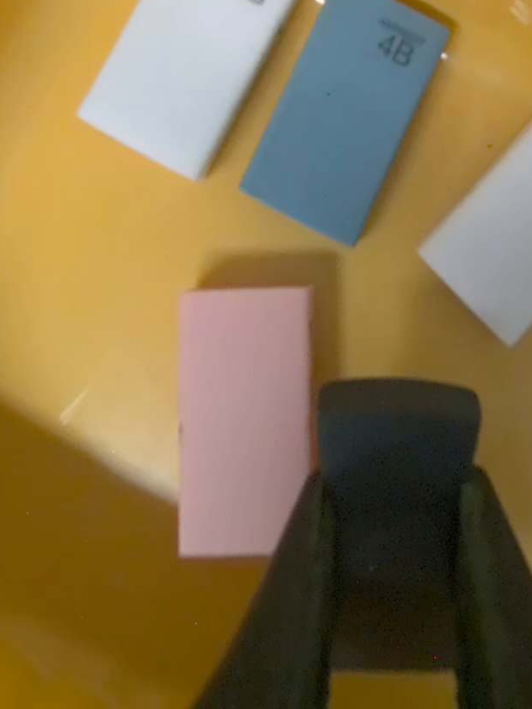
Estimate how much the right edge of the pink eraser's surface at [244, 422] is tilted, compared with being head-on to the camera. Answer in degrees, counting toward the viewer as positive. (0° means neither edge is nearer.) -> 14
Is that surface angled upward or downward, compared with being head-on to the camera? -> Downward.
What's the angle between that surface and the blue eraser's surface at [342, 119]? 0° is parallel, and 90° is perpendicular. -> 5°.
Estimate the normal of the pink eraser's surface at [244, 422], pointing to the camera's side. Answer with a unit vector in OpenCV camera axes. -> x=-0.20, y=0.20, z=-0.96
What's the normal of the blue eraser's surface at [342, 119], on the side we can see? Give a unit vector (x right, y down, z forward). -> x=-0.15, y=0.28, z=-0.95
